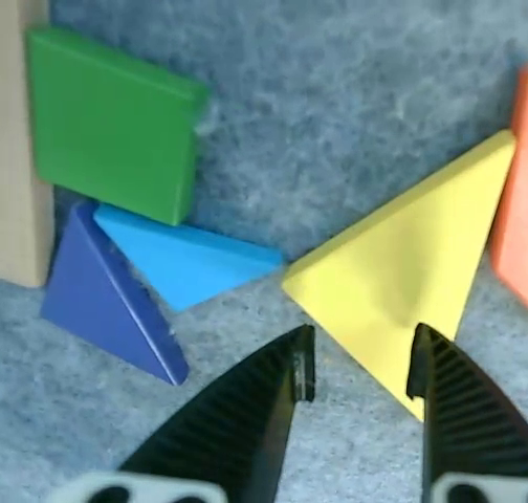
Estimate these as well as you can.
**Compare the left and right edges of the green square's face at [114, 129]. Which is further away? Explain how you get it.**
Normal (right, down, forward): [-0.28, 0.55, -0.79]
Result: left

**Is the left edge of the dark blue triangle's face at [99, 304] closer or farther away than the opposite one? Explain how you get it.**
Normal (right, down, forward): [-0.26, 0.54, -0.80]
Result: farther away

